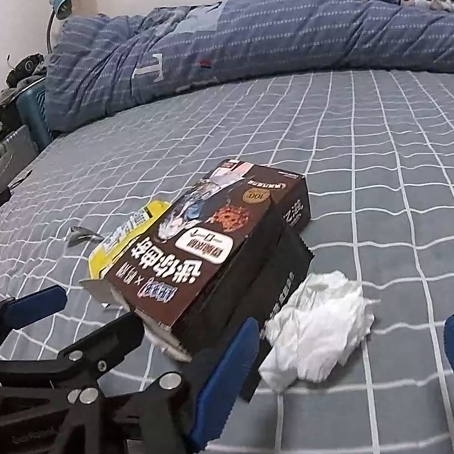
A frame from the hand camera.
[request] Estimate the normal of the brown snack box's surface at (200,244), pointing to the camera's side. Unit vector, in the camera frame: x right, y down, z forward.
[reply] [-0.32, -0.74, -0.60]
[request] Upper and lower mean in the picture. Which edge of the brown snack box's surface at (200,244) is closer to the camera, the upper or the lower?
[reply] Lower
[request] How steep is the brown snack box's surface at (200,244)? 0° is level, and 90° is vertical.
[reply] 3 deg
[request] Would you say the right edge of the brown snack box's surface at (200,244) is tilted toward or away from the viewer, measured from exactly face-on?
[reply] Toward
